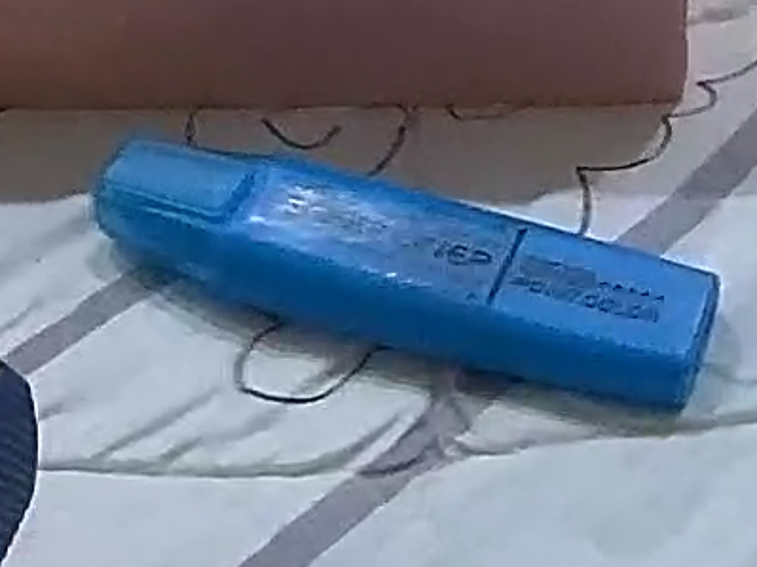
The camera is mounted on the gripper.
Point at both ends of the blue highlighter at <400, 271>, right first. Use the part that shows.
<702, 359> and <100, 175>
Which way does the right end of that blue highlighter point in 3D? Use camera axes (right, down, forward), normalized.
[0.89, 0.28, -0.36]
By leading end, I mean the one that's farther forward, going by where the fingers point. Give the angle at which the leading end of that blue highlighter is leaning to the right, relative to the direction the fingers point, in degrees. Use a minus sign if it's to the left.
-64
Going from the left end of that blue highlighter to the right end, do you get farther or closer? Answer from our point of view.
Closer.
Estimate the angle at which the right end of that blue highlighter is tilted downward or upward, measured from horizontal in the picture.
17 degrees down.
